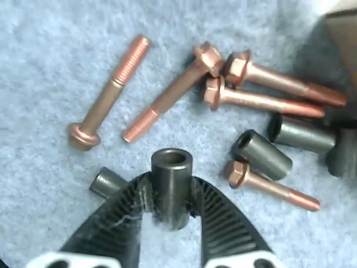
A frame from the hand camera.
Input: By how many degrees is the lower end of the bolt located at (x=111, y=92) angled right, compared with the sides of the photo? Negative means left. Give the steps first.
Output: Ends: lower (x=76, y=147); upper (x=146, y=37)
Result: -33
